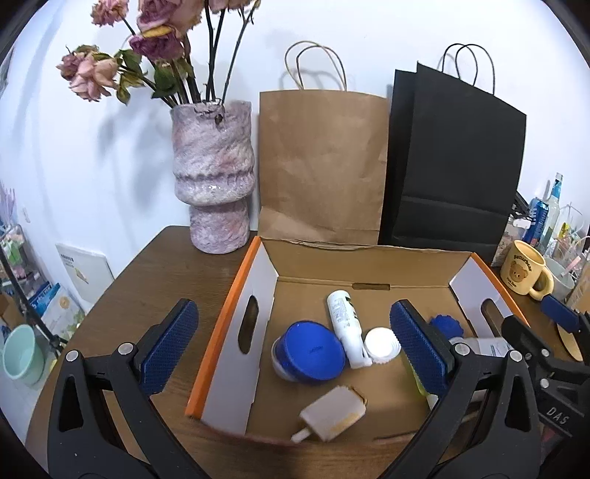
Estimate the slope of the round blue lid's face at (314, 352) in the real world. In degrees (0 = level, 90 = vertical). 22°
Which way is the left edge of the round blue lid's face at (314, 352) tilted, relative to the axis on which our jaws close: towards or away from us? towards
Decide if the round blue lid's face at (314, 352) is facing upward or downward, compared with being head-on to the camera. up
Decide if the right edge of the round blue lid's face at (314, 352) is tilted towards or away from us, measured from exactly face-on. away
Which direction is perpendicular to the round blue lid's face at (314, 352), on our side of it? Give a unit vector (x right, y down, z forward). (0.41, -0.77, -0.49)
